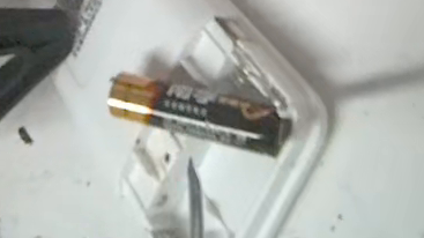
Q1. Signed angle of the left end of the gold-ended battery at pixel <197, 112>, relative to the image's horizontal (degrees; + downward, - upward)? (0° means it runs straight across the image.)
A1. -13

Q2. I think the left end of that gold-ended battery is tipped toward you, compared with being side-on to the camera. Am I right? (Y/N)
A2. N

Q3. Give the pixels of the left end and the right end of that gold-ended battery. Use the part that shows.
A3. <109, 91> and <286, 133>

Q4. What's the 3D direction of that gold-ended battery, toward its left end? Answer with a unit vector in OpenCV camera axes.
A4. x=-0.86, y=-0.18, z=0.47

